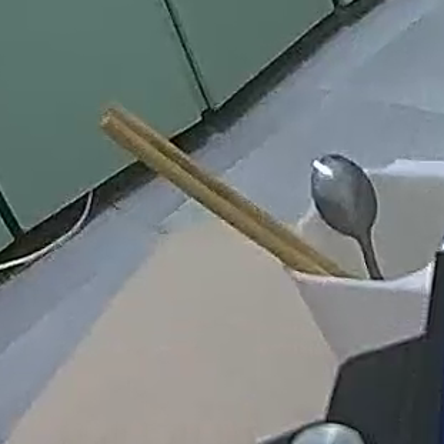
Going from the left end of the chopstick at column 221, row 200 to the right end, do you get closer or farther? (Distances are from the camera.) Farther
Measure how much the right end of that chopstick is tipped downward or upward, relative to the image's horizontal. 36 degrees downward
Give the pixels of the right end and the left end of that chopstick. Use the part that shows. column 341, row 283 and column 103, row 112
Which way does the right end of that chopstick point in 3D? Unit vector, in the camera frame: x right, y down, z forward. x=0.77, y=0.53, z=0.37
